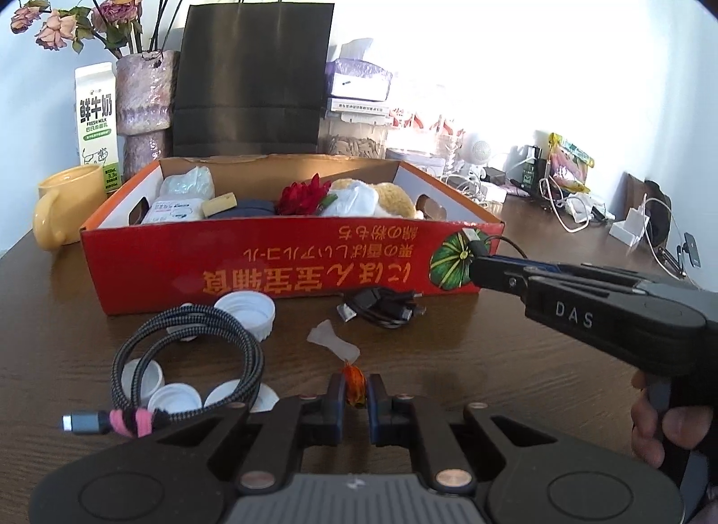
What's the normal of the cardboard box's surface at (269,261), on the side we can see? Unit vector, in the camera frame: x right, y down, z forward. (0.28, 0.52, -0.80)
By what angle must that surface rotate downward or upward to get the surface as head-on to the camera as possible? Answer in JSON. {"turn": "up", "degrees": 31}
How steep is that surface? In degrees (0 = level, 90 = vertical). 87°
